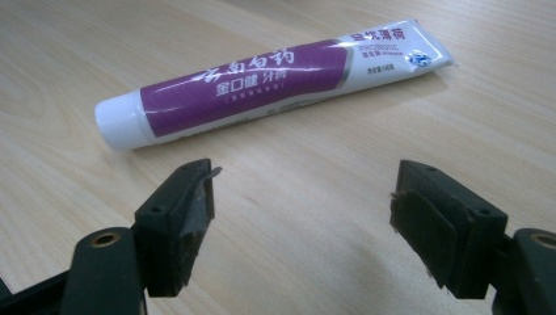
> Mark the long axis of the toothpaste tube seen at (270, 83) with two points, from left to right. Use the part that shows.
(100, 129) and (450, 36)
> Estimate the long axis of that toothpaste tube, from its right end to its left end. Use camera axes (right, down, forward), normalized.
(-0.94, 0.29, -0.17)
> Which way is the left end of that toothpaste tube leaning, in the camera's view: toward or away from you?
toward
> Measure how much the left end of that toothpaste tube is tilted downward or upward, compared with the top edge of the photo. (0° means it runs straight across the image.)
15° down
